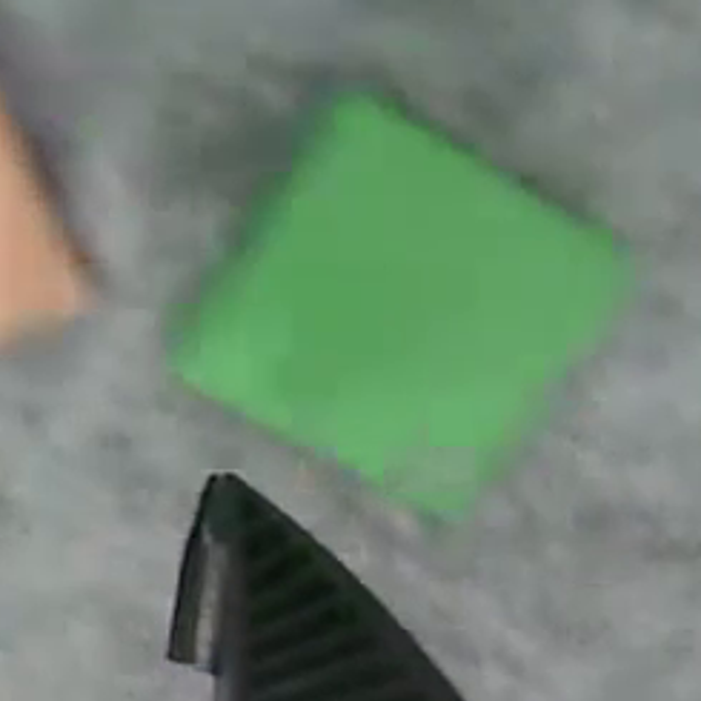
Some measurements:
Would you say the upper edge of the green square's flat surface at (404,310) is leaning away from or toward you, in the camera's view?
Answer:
toward
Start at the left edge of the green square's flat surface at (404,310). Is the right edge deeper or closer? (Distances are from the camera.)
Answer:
deeper
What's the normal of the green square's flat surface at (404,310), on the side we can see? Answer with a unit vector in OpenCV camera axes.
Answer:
(0.23, 0.44, -0.87)
